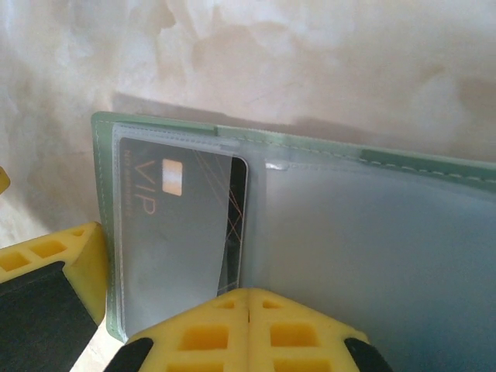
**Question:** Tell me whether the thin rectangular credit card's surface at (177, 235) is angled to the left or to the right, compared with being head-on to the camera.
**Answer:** left

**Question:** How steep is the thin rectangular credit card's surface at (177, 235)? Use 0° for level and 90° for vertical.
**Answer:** 4 deg

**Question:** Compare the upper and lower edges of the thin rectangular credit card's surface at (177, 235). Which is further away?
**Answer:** the lower edge

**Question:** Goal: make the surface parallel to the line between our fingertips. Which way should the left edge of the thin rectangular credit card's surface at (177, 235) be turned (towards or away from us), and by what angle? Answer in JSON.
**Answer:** {"turn": "towards", "degrees": 29}

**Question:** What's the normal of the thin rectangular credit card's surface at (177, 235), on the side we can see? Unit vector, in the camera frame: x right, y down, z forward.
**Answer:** [-0.49, 0.13, -0.86]

